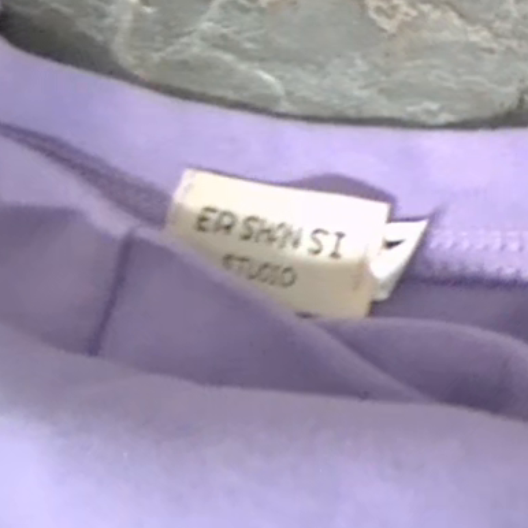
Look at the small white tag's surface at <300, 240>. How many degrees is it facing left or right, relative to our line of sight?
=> 37 deg left
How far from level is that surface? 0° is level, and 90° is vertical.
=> 3 deg
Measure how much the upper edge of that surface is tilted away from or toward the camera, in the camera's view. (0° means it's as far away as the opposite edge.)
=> 7 deg away
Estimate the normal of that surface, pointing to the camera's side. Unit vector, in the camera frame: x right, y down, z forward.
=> x=-0.63, y=-0.08, z=-0.78
